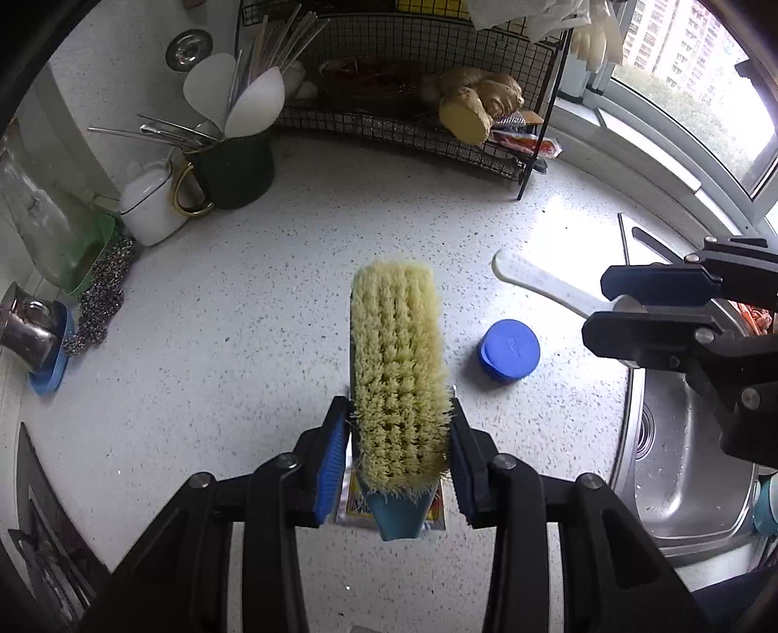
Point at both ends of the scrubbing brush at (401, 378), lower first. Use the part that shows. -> (405, 497) and (395, 258)
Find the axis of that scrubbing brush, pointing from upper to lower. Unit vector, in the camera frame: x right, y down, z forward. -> (0.03, 0.95, -0.30)
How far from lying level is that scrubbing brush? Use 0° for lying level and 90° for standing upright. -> 8°
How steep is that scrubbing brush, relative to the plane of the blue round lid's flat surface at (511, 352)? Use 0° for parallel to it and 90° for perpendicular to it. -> 8°
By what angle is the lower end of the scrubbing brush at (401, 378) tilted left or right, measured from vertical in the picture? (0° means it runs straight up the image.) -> 2° right
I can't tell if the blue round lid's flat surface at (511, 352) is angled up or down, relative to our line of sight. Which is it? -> up
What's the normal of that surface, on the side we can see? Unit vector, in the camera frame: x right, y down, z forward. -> (0.00, -0.43, -0.90)
